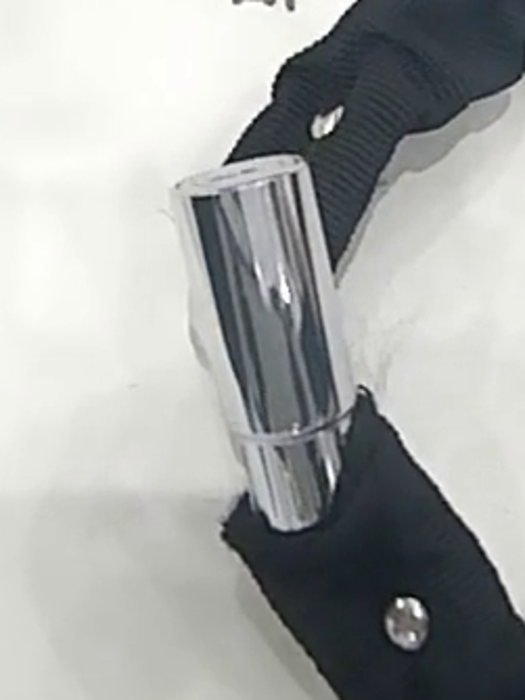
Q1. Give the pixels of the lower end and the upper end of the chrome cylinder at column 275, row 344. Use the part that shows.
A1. column 299, row 532 and column 250, row 159

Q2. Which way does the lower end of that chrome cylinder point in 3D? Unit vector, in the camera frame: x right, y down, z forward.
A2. [0.13, 0.96, 0.25]

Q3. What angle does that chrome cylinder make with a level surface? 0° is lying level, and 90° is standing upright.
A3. 29°.

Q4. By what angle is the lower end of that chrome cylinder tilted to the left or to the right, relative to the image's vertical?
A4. Right by 7°.

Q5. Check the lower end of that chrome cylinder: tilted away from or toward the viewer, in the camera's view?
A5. Away.

